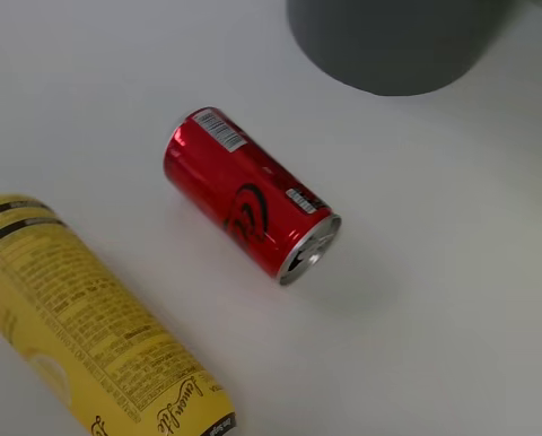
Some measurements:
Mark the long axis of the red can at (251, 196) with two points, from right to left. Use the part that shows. (318, 259) and (178, 126)
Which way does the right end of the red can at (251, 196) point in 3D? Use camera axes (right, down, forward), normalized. [0.69, 0.64, -0.34]
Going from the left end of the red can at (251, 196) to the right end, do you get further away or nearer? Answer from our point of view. Nearer
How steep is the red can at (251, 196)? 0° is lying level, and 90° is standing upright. 1 deg
